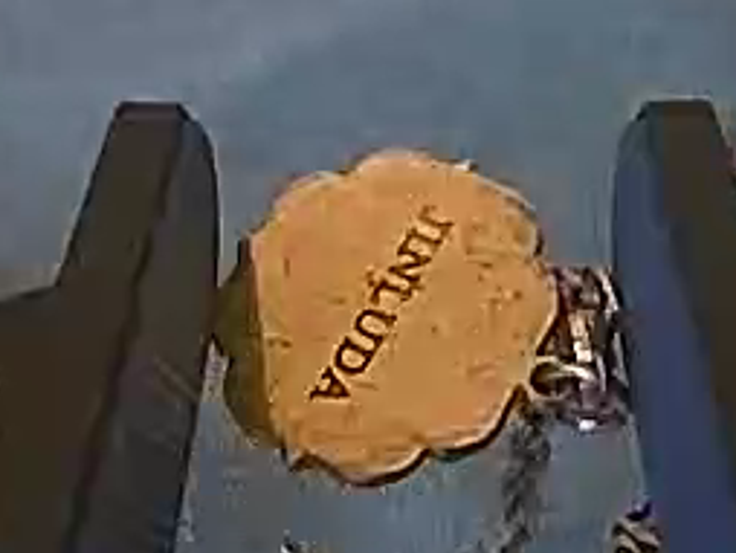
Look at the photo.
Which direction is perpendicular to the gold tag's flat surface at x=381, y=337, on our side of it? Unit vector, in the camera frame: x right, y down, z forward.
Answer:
x=-0.18, y=-0.24, z=-0.95
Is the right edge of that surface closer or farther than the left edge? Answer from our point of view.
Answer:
closer
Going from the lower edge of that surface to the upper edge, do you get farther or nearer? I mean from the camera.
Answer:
farther
